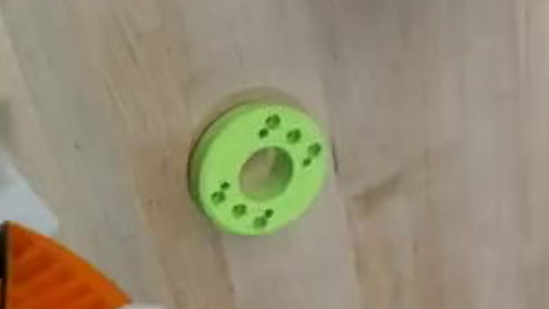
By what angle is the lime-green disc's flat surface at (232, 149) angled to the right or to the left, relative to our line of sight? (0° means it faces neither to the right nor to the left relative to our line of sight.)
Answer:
29° right.
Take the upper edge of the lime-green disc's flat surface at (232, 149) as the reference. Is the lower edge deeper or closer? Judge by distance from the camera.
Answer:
Deeper.
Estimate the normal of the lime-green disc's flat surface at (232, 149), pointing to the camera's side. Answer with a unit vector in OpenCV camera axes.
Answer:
[0.51, 0.29, -0.81]
